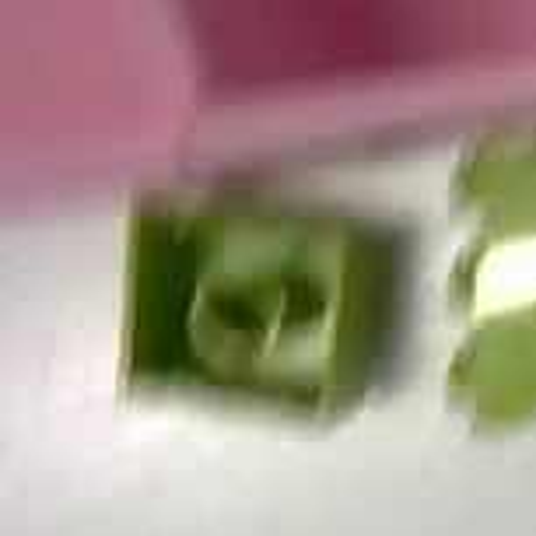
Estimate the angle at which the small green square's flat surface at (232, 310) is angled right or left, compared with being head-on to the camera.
left by 17°

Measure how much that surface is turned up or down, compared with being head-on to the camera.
down by 8°

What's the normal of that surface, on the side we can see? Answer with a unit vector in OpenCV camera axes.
(-0.27, 0.10, -0.96)

